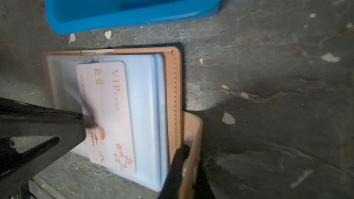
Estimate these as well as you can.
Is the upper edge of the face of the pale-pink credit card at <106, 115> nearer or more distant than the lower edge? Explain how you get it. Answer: Normal (right, down, forward): [-0.44, 0.28, -0.85]
Result: nearer
